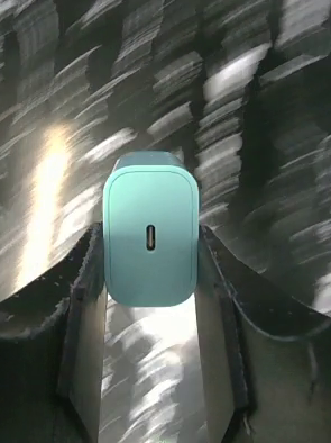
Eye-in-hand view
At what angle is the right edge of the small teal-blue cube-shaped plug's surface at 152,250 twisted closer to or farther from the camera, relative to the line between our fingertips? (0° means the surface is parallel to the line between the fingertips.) Farther by 1°.
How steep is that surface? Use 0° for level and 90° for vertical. 10°.
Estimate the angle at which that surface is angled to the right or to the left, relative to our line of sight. 0°.
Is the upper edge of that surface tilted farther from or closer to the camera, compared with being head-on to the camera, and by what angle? Closer by 19°.
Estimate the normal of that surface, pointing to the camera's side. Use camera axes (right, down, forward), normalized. x=0.04, y=0.27, z=-0.96
